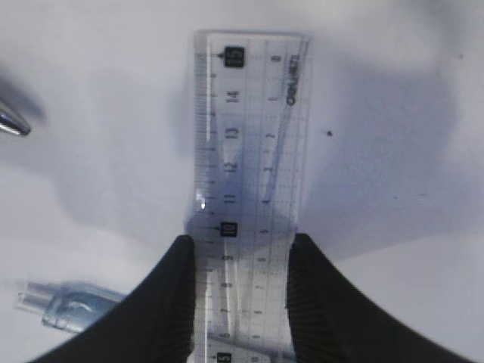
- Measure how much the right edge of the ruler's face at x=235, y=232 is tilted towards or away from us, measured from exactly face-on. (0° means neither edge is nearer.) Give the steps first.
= Normal (right, down, forward): (0.01, 0.46, -0.89)
Result: Towards by 1 deg
